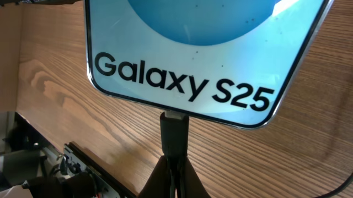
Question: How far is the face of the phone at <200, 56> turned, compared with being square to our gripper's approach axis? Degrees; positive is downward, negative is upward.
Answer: -4

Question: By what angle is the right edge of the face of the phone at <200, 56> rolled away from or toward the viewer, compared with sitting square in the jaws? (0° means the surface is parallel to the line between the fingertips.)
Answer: Toward the viewer by 10 degrees.

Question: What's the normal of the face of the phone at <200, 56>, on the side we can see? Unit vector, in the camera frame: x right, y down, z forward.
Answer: [-0.18, 0.35, -0.92]

